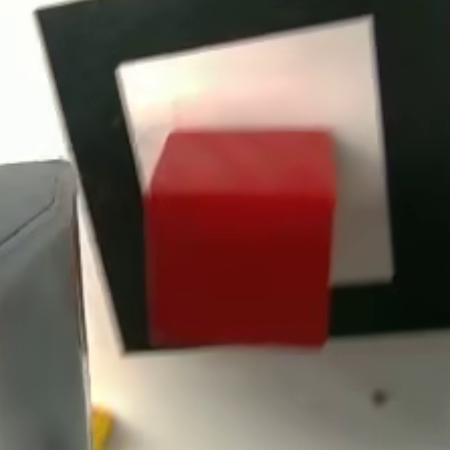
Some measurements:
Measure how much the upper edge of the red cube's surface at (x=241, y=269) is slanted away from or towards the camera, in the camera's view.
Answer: towards the camera by 29°
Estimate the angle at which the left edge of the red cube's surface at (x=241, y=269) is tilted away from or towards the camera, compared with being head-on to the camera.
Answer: away from the camera by 3°
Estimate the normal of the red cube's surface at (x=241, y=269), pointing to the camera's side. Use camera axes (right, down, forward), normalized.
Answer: [-0.07, 0.44, -0.90]
